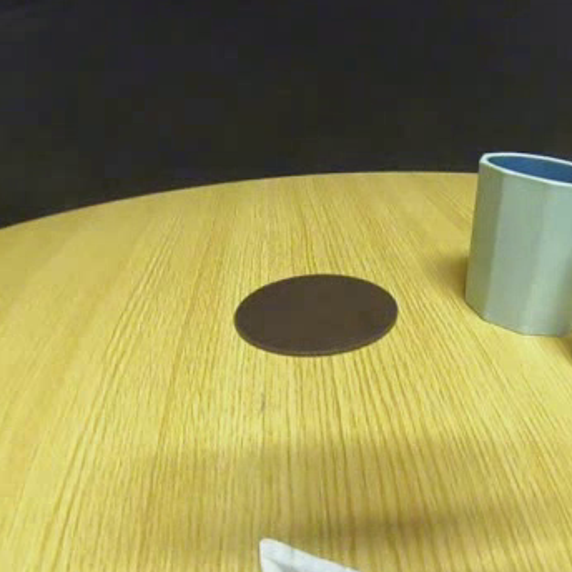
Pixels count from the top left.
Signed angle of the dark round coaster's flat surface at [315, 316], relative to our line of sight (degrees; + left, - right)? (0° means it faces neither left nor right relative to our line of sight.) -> 6
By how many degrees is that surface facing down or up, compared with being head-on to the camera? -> up by 57 degrees
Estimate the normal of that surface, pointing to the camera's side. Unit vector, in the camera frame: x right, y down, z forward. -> x=-0.09, y=-0.87, z=-0.48
